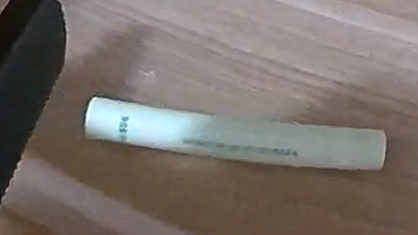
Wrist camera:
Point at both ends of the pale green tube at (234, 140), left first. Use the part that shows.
(85, 118) and (385, 150)
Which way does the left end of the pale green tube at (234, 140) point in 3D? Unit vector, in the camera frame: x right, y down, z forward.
x=-0.99, y=-0.12, z=0.03
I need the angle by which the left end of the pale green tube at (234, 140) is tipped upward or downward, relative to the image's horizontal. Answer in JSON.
{"direction": "up", "degrees": 6}
